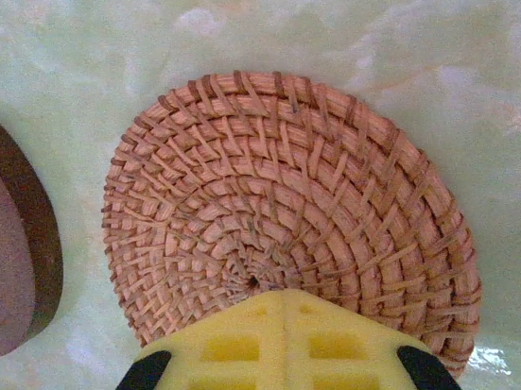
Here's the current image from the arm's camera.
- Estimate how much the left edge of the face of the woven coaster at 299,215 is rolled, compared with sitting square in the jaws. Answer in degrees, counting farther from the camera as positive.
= 21
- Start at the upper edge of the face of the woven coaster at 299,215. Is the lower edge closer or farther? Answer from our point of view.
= farther
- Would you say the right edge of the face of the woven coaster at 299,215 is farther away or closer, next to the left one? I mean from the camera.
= closer
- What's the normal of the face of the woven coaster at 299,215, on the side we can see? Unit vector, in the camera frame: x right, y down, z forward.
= (-0.40, 0.30, -0.87)
